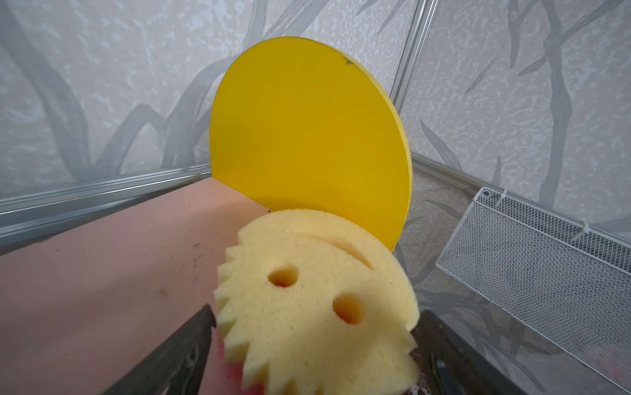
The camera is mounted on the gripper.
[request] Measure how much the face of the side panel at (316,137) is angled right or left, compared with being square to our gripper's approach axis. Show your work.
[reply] Normal (right, down, forward): [-0.49, 0.38, -0.79]
Fingers: [-0.02, -0.45, 0.89]
Result: 30 degrees left
